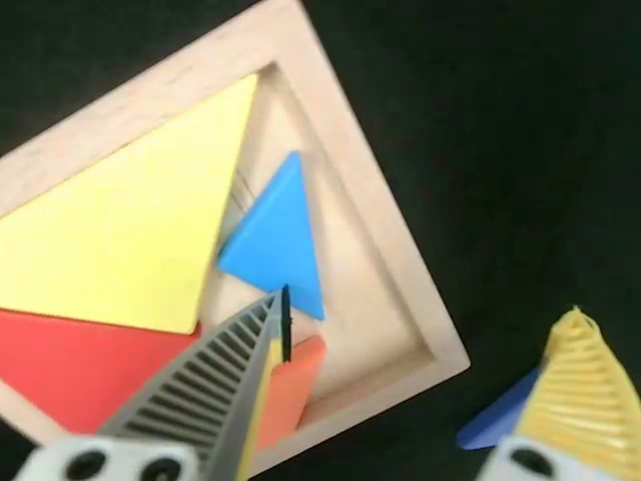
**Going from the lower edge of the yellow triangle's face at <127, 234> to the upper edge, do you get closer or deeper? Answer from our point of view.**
closer

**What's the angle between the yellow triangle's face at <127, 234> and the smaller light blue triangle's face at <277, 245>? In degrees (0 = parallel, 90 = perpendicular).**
3°

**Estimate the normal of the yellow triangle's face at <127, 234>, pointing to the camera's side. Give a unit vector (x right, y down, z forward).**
x=0.18, y=0.42, z=-0.89

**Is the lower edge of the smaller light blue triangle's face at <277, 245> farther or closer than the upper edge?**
farther

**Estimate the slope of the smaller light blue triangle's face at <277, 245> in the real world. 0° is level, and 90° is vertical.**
3°

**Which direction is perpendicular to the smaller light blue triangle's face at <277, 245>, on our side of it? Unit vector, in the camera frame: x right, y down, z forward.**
x=0.20, y=0.45, z=-0.87

